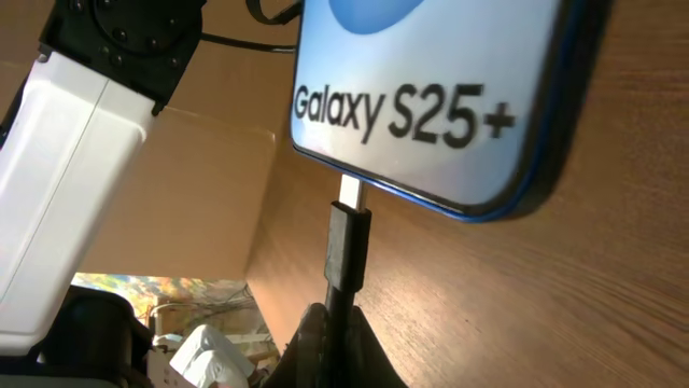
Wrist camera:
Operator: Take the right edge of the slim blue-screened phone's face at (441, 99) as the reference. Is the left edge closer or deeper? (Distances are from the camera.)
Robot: deeper
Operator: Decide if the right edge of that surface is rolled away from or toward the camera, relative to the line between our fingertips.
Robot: toward
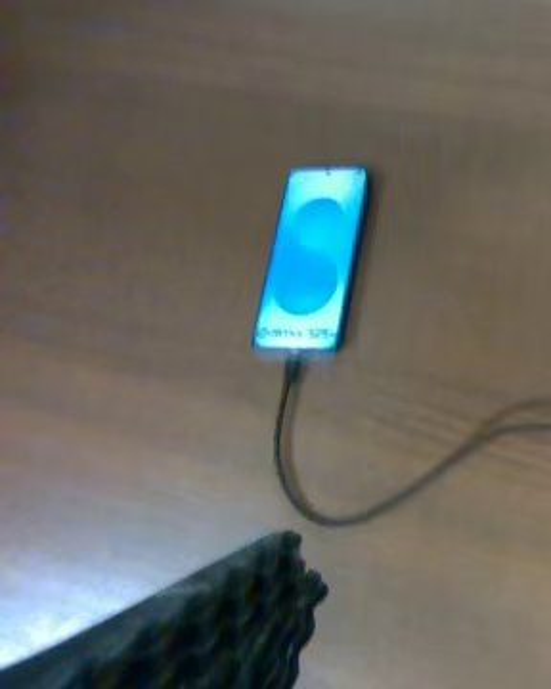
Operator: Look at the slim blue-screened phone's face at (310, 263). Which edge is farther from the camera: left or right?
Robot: left
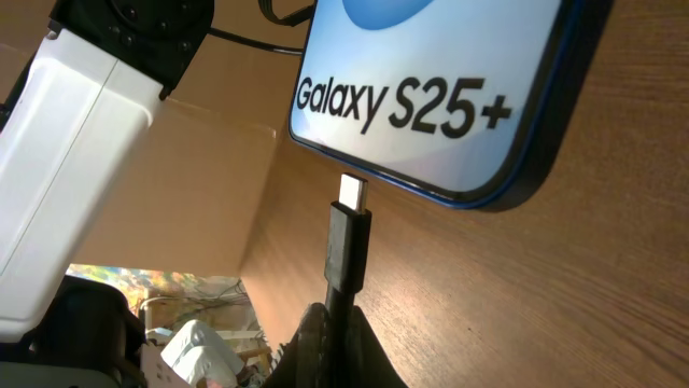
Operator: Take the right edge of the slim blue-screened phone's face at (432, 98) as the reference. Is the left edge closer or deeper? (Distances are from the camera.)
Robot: deeper
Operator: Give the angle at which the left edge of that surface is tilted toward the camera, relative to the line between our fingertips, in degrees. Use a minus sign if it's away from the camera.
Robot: -53
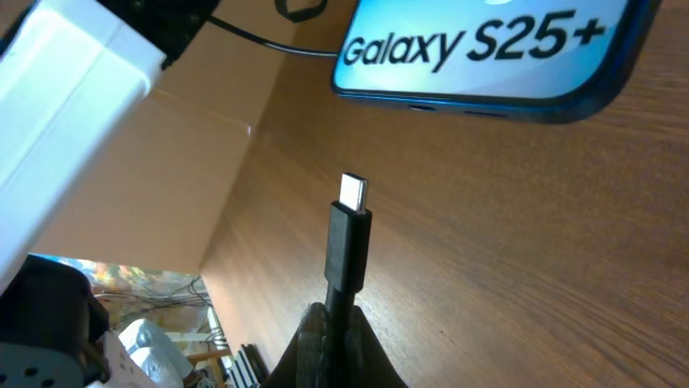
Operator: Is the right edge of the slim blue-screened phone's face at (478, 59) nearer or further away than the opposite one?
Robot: nearer
